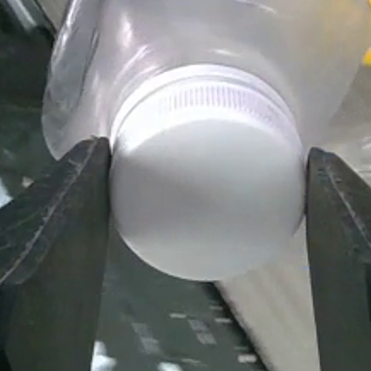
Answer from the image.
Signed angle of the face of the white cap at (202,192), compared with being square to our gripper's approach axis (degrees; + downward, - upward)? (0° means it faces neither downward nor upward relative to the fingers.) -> -27
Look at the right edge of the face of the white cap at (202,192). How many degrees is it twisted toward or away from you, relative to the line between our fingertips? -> away by 2°
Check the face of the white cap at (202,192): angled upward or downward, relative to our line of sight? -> down
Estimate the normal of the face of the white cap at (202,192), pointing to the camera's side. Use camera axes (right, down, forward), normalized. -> [-0.01, 0.52, -0.85]
